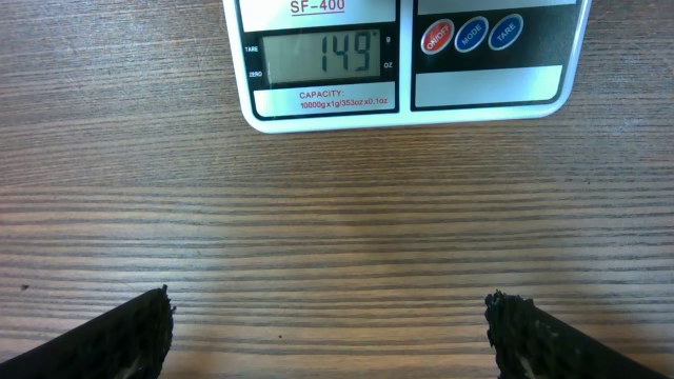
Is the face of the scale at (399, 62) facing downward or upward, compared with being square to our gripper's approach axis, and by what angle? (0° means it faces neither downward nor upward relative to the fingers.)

2 deg up.

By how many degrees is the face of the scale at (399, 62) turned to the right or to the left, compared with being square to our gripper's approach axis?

0 deg.

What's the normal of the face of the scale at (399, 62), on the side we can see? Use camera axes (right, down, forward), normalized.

(-0.01, 0.41, -0.91)

